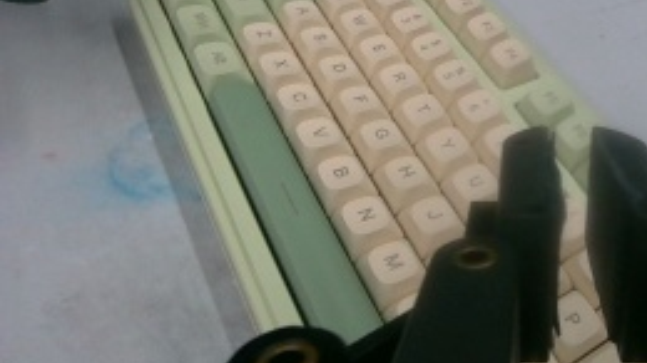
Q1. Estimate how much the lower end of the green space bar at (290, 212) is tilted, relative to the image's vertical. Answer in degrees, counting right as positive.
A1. 26

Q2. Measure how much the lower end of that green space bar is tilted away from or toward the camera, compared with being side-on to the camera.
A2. Toward by 36°

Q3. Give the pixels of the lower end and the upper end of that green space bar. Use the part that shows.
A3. (353, 341) and (226, 77)

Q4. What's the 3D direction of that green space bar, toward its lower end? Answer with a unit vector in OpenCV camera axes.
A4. [0.37, 0.73, -0.58]

